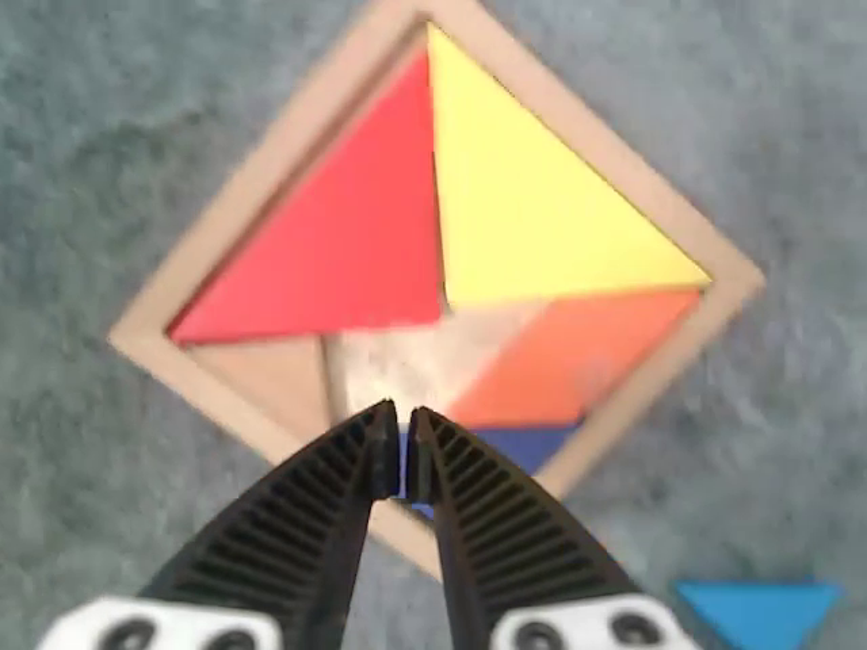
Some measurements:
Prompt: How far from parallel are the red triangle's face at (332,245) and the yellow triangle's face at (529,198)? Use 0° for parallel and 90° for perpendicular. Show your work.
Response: Normal (right, down, forward): x=0.03, y=0.21, z=-0.98
Other normal: x=0.06, y=0.20, z=-0.98
Result: 2°

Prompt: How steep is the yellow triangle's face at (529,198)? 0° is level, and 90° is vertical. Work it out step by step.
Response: Normal (right, down, forward): x=0.06, y=0.20, z=-0.98
Up: x=0.03, y=0.19, z=-0.98
Result: 2°

